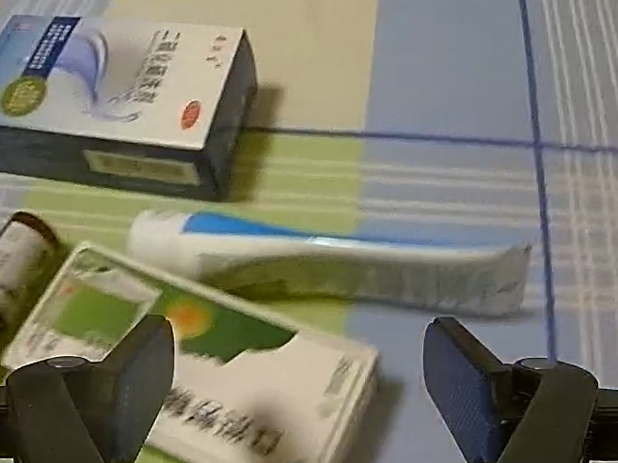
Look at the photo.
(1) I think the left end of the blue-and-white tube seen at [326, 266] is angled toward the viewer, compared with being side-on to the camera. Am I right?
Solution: No.
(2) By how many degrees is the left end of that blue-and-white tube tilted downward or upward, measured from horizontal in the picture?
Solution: Up by 7°.
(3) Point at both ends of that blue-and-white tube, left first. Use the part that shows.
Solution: [127, 238] and [526, 289]
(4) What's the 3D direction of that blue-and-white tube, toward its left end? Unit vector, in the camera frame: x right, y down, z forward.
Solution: (-0.98, -0.12, 0.16)
